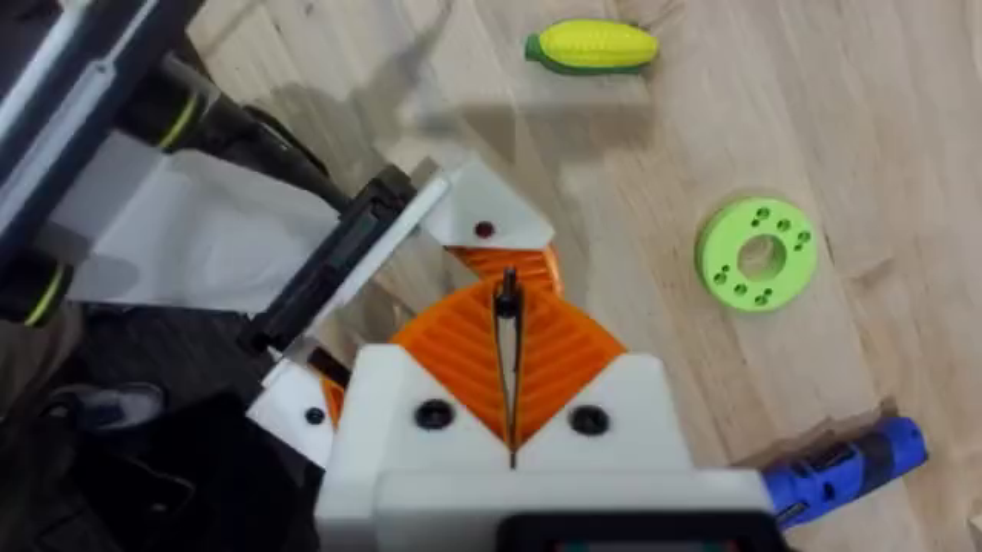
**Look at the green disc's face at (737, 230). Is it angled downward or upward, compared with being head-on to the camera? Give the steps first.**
Normal (right, down, forward): (-0.01, 0.26, -0.97)
Result: down

